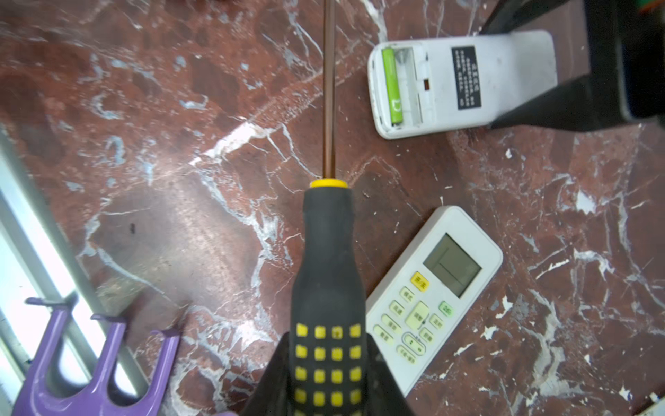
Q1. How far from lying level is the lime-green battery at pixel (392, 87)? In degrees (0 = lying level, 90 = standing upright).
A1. 1°.

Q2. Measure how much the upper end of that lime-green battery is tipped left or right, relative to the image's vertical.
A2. Left by 8°.

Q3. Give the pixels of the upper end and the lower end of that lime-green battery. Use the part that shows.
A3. (387, 47) and (397, 124)

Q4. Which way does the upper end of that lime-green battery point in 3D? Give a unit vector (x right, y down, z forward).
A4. (-0.16, -0.99, -0.04)

